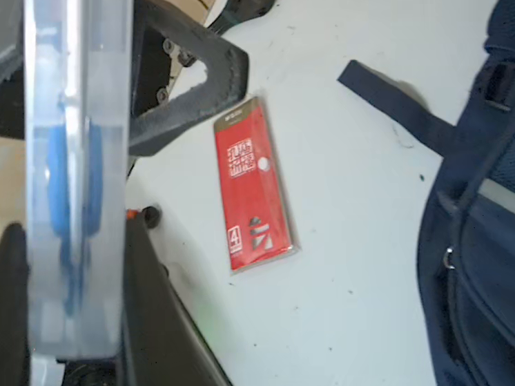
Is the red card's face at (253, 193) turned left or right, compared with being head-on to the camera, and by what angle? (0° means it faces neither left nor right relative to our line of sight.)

43° left

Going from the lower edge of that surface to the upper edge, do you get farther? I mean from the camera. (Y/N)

Y

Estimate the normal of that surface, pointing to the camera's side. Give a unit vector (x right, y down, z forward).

x=-0.65, y=-0.26, z=-0.71

